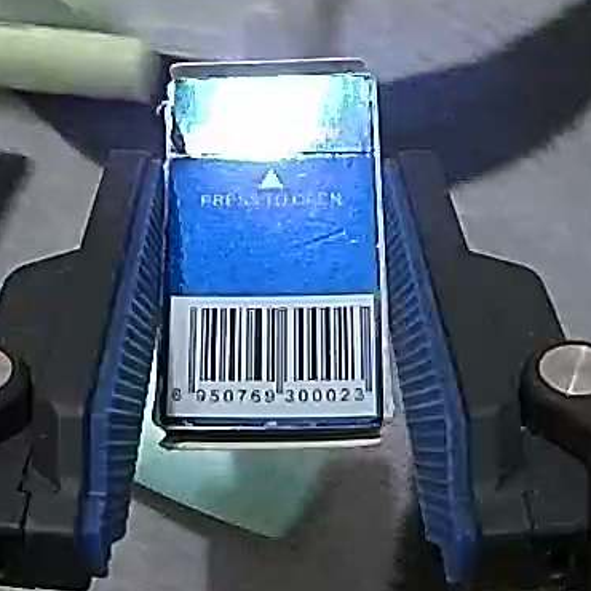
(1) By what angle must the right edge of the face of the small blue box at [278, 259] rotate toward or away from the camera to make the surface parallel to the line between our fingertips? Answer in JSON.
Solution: {"turn": "none", "degrees": 0}
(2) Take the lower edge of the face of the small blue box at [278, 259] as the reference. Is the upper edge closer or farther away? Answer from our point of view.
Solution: Farther away
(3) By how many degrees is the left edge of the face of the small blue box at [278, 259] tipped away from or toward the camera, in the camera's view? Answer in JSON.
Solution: {"direction": "toward", "degrees": 1}
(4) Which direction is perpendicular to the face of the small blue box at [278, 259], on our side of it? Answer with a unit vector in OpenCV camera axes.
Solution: [0.04, -0.21, -0.98]
